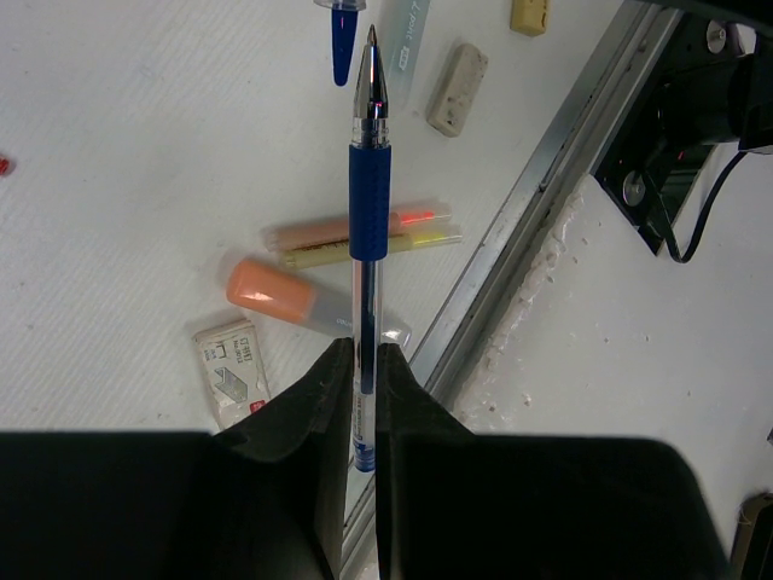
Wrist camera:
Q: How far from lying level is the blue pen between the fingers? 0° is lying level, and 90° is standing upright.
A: 16 degrees.
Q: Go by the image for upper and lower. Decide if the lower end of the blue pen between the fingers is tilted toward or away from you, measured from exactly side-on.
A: Away from me.
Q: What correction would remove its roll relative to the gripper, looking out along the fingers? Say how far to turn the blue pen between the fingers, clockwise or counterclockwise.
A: Turn it counterclockwise by 2 degrees.
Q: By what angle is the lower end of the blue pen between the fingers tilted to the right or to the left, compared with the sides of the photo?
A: To the left by 1 degree.
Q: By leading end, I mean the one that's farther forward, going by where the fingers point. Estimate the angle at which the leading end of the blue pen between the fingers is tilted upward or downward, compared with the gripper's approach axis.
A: Upward by 67 degrees.
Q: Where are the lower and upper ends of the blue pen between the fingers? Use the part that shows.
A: <363, 471> and <373, 27>
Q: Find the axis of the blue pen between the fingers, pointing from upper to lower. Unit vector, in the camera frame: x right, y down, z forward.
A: [-0.04, 0.89, 0.45]
